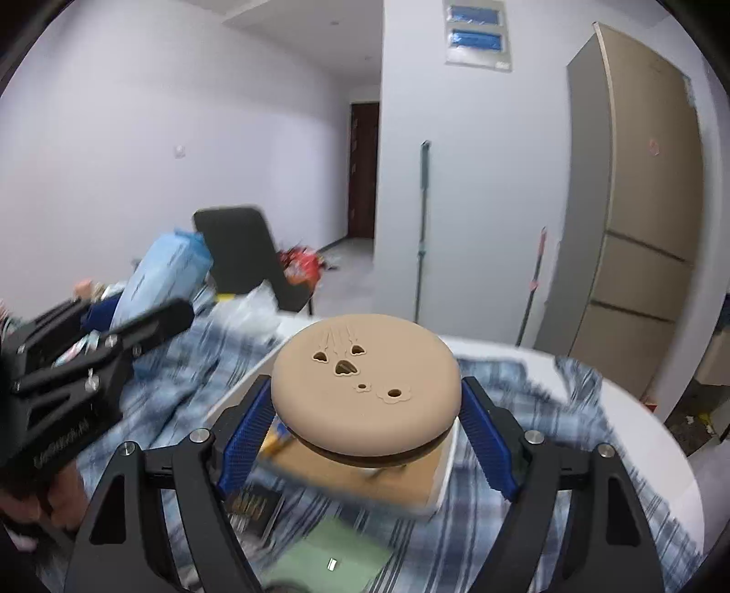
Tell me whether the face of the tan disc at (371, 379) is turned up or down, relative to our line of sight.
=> up
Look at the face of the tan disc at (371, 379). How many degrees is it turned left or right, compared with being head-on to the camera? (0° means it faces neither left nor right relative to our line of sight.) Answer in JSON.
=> {"direction": "right", "degrees": 2}
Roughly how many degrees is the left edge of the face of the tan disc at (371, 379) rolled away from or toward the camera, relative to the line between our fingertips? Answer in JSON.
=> {"direction": "none", "degrees": 0}
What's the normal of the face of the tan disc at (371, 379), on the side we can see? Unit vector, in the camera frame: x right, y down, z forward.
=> (0.01, -0.84, -0.54)
